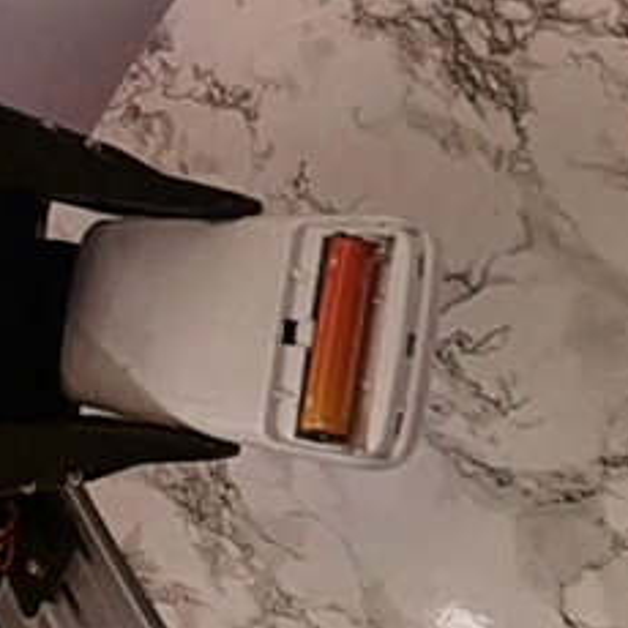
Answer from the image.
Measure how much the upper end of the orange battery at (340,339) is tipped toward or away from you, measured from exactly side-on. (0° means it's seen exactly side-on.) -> Away by 3 degrees.
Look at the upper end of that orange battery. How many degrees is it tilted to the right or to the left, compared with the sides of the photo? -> Right by 9 degrees.
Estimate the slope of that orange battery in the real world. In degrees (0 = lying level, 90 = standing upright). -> 8 degrees.
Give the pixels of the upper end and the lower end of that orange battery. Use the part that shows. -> (357,238) and (324,440)
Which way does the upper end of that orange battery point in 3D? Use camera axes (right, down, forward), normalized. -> (0.17, -0.98, 0.07)
